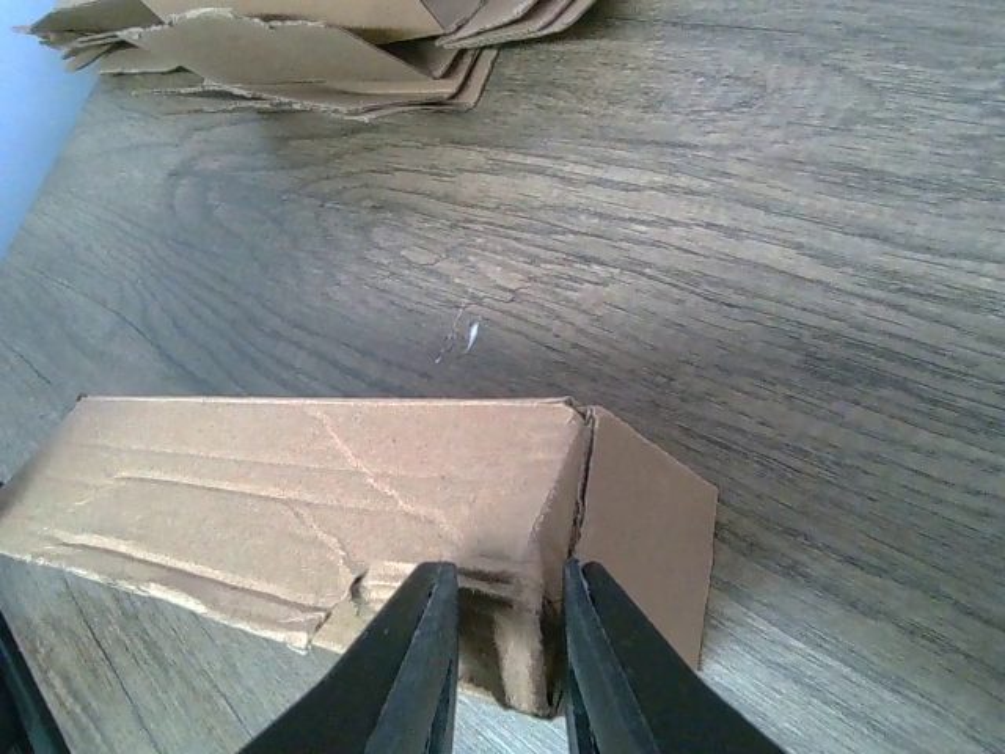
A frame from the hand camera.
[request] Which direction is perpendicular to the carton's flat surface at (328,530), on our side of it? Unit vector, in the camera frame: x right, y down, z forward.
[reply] [-0.45, -0.51, -0.73]
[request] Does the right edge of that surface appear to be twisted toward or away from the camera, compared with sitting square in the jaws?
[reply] toward the camera
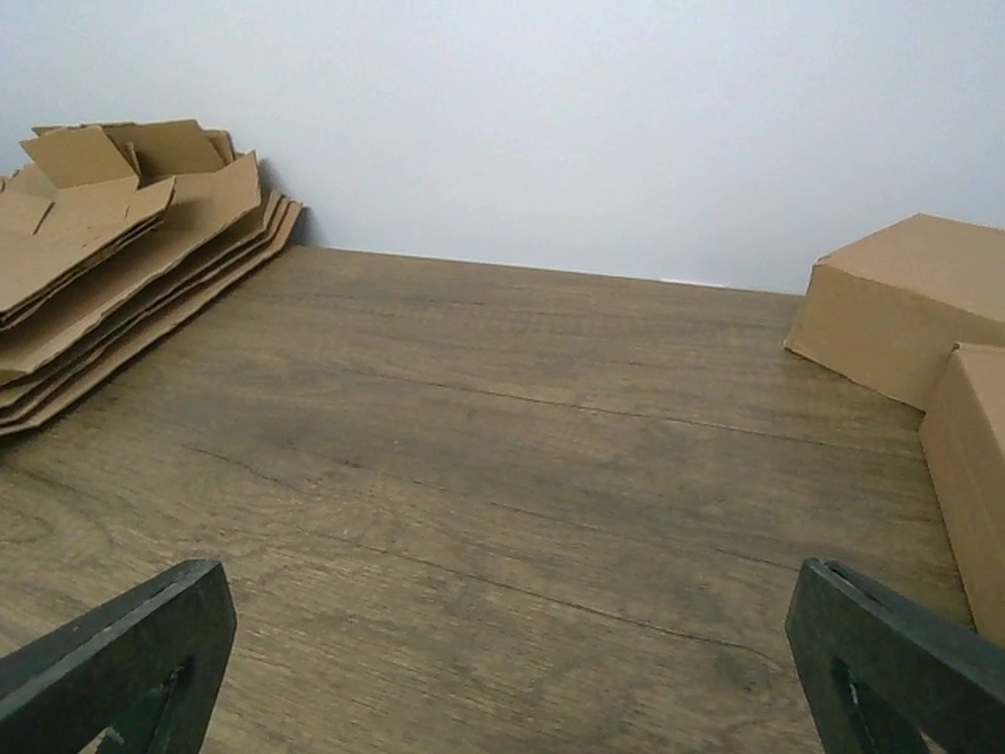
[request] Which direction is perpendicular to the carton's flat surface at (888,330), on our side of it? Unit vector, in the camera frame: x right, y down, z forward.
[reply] [-0.81, 0.39, -0.45]
